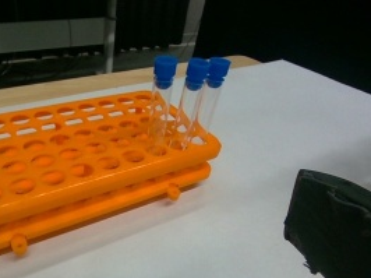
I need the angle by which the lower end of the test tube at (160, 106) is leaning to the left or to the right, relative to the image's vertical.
Left by 7 degrees.

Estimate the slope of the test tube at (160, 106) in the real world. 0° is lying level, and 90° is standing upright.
85 degrees.

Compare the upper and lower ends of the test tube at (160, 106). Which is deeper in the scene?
Lower.

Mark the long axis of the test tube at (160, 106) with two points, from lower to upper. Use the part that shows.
(154, 154) and (166, 56)

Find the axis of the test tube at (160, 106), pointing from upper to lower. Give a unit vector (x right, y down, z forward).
[-0.15, 0.82, 0.56]

